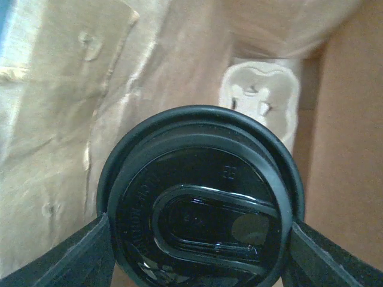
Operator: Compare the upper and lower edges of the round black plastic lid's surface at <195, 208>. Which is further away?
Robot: The lower edge
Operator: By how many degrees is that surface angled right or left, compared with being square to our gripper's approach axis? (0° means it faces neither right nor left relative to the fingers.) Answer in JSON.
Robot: {"direction": "left", "degrees": 1}
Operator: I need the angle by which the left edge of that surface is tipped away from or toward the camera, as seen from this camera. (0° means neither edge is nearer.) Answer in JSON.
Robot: {"direction": "away", "degrees": 1}
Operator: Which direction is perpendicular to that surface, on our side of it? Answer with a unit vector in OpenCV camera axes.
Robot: x=-0.03, y=0.14, z=-0.99
